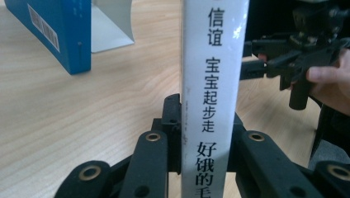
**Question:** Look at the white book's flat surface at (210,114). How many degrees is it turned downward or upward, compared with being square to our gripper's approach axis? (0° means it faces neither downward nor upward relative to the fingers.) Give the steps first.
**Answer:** Normal (right, down, forward): [-0.02, 0.33, -0.94]
Fingers: [0.00, -0.32, 0.95]
Result: 1° down

